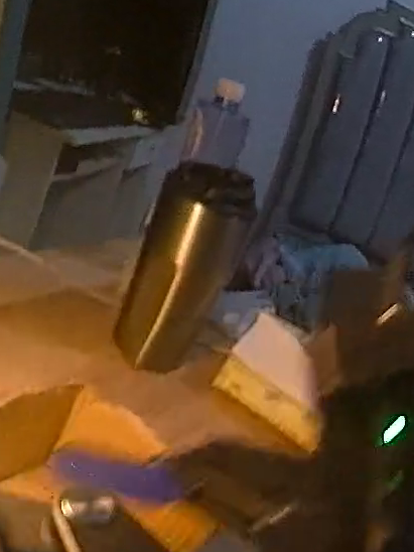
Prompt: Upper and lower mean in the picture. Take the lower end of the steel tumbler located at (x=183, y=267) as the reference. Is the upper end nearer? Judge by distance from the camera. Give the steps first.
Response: Ends: upper (x=222, y=163); lower (x=137, y=368)
Axis, lower to upper (right, down, forward): x=0.39, y=-0.86, z=-0.34
Result: yes

